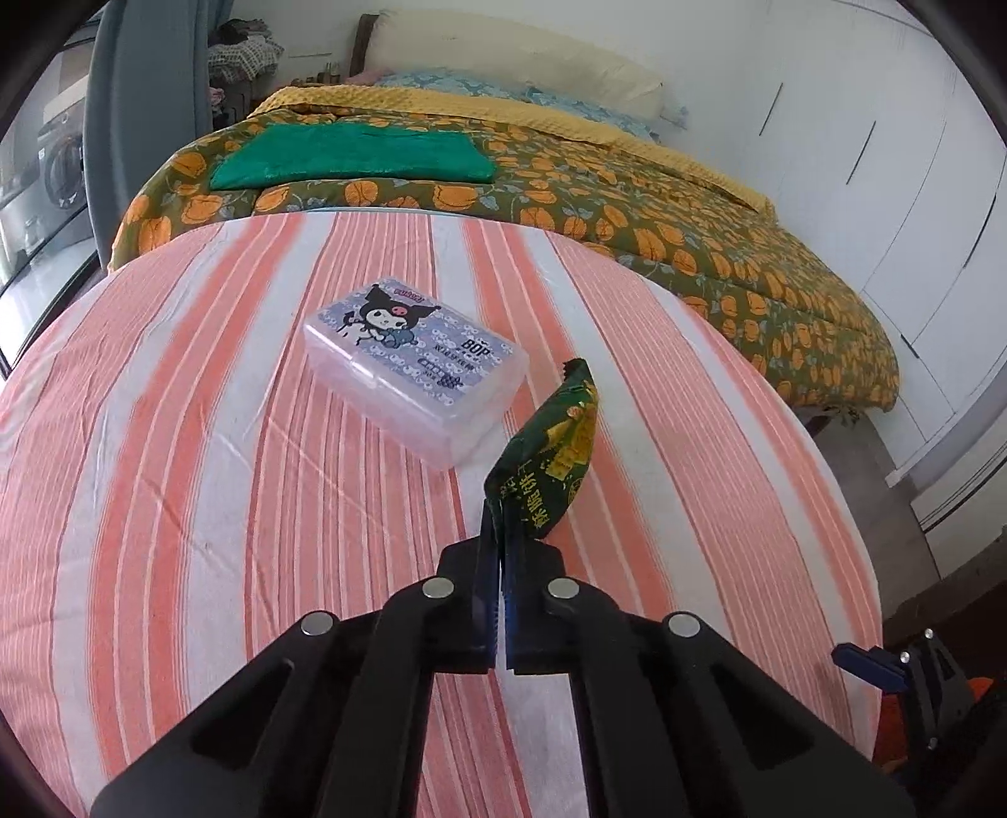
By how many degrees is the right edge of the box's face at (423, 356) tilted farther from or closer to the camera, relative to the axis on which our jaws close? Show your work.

Normal (right, down, forward): (0.22, -0.64, -0.74)
Line between the fingertips: (1.00, 0.01, 0.02)
Result: farther from the camera by 12°

